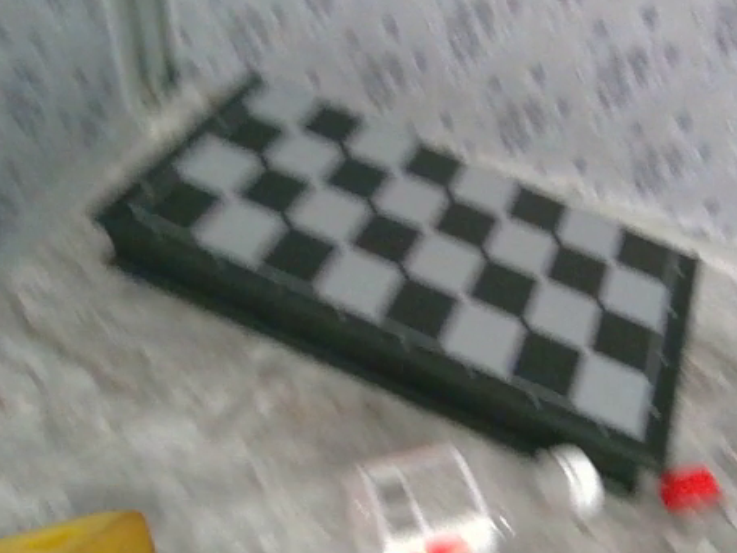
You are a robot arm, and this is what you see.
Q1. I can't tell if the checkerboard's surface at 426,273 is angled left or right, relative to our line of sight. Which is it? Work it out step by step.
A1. Normal (right, down, forward): [0.10, -0.63, -0.77]
Result: right

